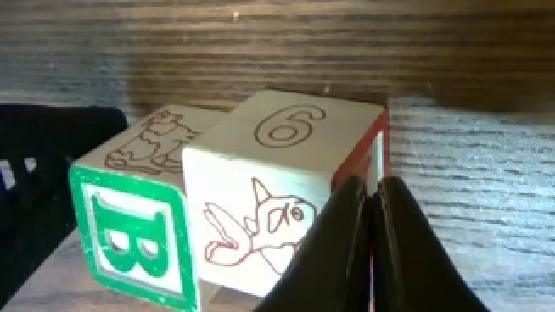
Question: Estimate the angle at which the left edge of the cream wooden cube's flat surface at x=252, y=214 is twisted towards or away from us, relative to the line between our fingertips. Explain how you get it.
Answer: Normal (right, down, forward): [-0.46, 0.46, -0.76]
Line between the fingertips: [0.99, 0.03, -0.16]
Result: away by 19°

